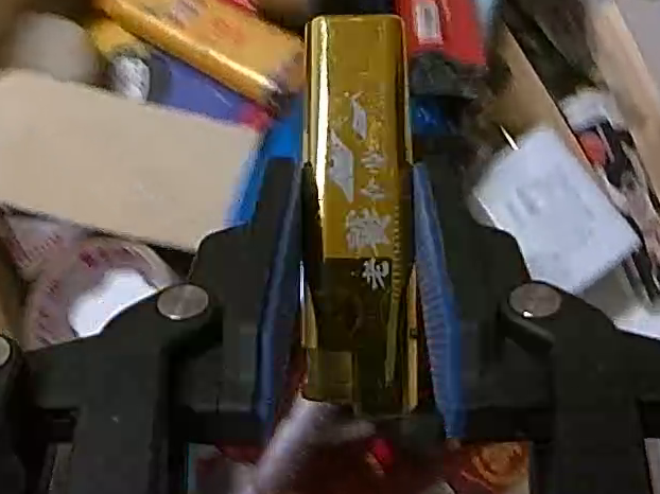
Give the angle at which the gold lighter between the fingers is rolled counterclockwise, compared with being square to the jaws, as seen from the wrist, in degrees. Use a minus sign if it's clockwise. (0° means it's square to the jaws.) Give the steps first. Ends: upper <356, 15>; lower <362, 417>
Axis, lower to upper (right, down, forward): (-0.01, -1.00, 0.01)
Fingers: (0.02, -0.58, 0.81)
Result: 1
